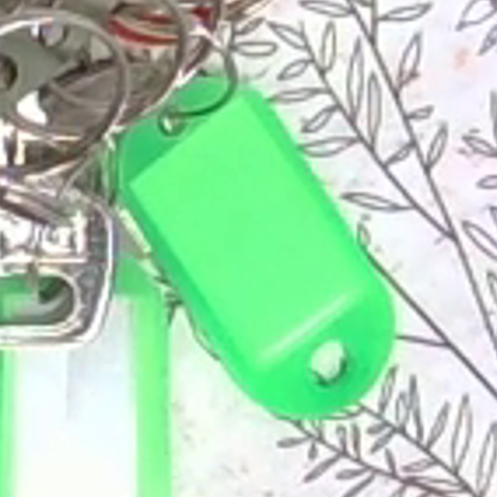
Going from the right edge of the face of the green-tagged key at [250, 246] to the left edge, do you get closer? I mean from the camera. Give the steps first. Normal (right, down, forward): [0.51, 0.21, -0.83]
Result: Yes
